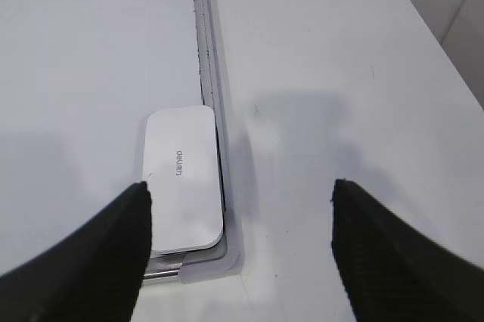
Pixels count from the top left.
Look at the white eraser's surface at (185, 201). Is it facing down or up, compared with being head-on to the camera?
up
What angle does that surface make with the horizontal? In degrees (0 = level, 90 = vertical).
3 degrees
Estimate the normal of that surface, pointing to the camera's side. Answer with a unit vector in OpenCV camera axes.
(0.01, -0.47, -0.89)
